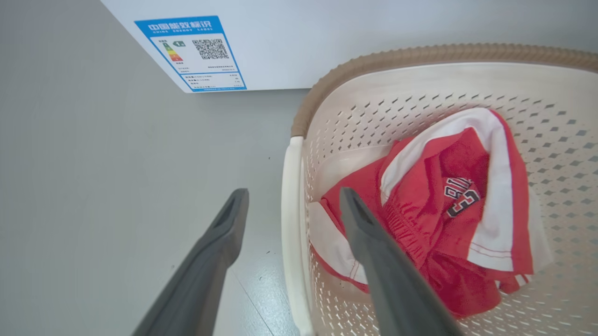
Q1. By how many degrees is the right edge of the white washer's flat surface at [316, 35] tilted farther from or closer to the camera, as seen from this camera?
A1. farther by 3°

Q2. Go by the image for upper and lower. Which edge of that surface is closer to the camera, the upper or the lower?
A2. upper

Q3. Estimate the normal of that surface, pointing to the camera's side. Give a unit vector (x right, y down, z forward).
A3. [0.00, 0.98, -0.17]

